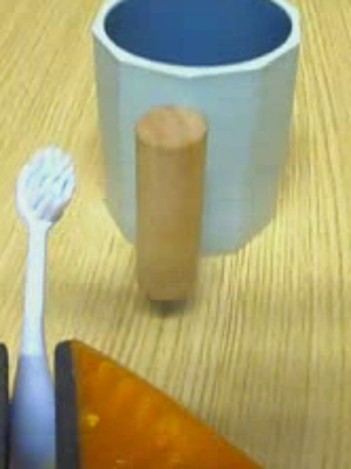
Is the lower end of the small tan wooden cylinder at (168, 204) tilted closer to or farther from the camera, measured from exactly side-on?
farther from the camera
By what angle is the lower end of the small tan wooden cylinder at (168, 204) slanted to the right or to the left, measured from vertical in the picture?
1° to the left
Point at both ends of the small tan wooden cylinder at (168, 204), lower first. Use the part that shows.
(165, 303) and (169, 106)
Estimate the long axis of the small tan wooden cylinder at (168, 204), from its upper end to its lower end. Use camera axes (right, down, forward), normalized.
x=-0.02, y=0.69, z=0.72
